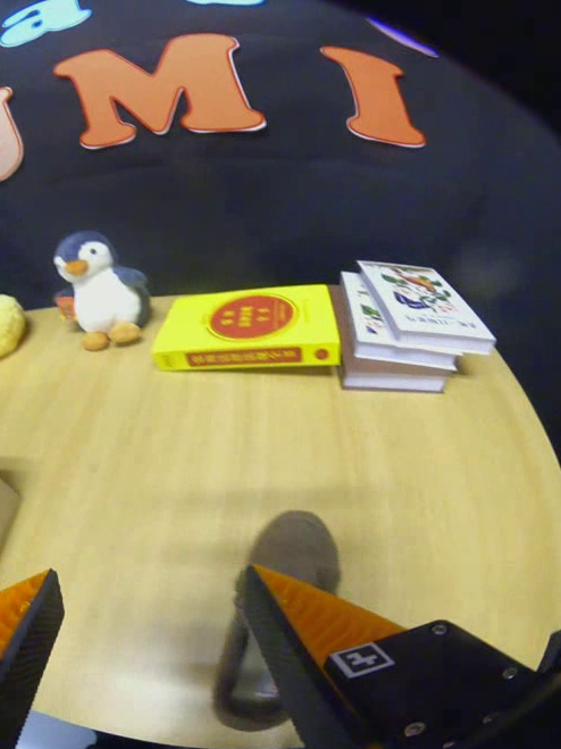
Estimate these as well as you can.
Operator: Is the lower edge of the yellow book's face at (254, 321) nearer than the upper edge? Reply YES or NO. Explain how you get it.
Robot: Normal (right, down, forward): x=-0.11, y=-0.74, z=-0.66
Result: YES
